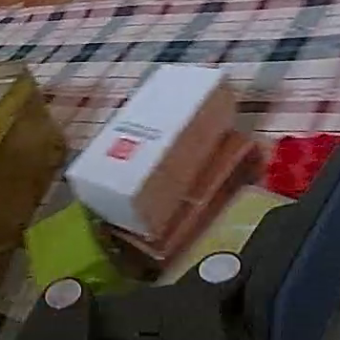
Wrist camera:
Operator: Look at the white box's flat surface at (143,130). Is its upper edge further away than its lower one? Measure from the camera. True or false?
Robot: true
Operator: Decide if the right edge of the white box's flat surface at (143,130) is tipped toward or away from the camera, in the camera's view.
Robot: toward the camera
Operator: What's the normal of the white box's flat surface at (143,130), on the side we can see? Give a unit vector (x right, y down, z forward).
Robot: (-0.38, -0.69, -0.61)
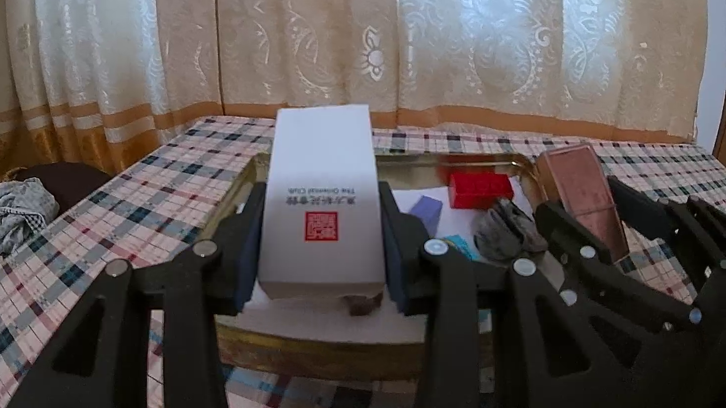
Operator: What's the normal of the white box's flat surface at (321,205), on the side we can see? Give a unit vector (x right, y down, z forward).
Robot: (0.13, -0.45, -0.88)
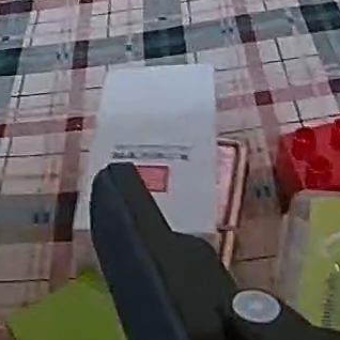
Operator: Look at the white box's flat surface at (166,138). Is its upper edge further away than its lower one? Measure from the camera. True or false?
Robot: true
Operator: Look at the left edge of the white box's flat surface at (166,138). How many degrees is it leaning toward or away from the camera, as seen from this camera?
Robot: 2° away from the camera
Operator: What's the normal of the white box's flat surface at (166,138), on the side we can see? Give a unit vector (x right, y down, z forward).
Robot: (-0.01, -0.70, -0.72)
